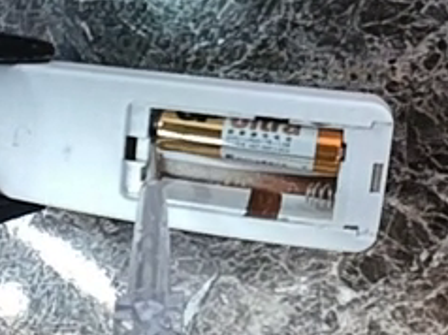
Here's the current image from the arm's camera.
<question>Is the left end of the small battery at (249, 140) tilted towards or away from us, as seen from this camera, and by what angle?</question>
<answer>Away by 6 degrees</answer>
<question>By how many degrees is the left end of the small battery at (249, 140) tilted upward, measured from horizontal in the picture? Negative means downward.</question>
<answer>7</answer>
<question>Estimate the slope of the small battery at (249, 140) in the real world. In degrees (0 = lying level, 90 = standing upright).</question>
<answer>9 degrees</answer>
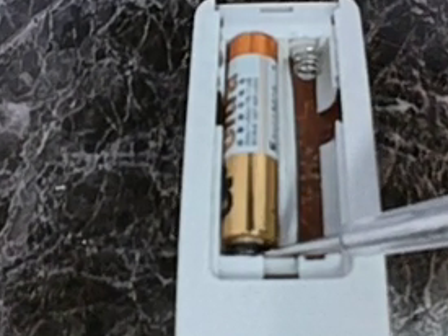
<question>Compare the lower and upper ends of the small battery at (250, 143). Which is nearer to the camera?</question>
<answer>Lower</answer>
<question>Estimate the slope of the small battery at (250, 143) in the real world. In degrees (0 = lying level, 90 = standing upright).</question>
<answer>12 degrees</answer>
